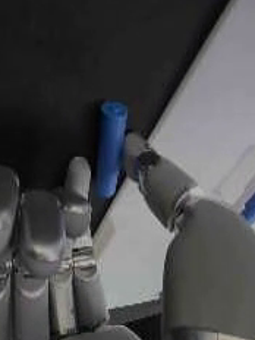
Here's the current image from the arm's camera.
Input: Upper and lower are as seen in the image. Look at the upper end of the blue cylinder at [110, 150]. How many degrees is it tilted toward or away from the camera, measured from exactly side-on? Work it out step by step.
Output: Ends: upper [115, 102]; lower [106, 197]
Axis, lower to upper (right, down, forward): (0.16, -0.74, -0.65)
Result: 39° toward the camera
